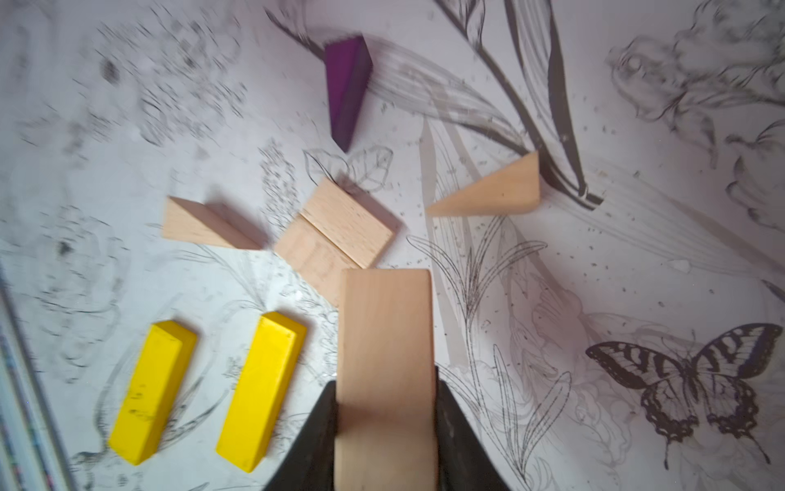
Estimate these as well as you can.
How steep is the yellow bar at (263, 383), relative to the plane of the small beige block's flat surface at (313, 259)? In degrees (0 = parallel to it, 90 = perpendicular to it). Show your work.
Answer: Ends: lower (235, 470); upper (285, 315)
Axis, upper to lower (right, down, forward): [-0.33, 0.95, 0.00]
Other normal: [-0.17, -0.07, -0.98]
Result: 0°
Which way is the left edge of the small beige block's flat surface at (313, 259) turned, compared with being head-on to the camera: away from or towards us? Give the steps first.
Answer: Normal (right, down, forward): [-0.17, -0.07, -0.98]
Result: away from us
